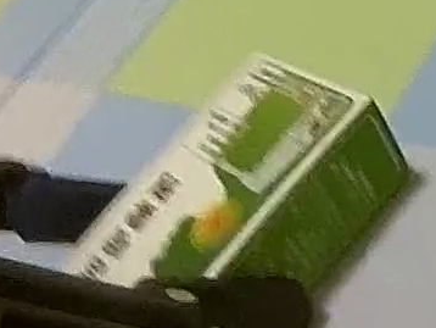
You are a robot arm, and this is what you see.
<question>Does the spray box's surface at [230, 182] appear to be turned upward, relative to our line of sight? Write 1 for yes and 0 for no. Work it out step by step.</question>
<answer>Normal (right, down, forward): (-0.47, -0.61, -0.64)
Result: 1</answer>
